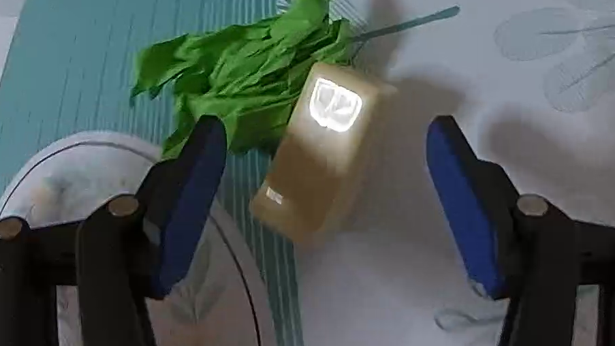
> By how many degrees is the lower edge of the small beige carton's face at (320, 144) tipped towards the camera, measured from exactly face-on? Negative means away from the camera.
-6
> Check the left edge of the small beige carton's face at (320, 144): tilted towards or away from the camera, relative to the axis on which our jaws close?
away
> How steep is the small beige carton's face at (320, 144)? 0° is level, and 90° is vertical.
23 degrees
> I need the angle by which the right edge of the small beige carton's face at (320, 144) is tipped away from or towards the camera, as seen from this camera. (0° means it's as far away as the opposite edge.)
23 degrees towards
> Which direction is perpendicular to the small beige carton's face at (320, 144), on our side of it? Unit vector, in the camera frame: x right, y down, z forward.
x=-0.42, y=0.16, z=-0.89
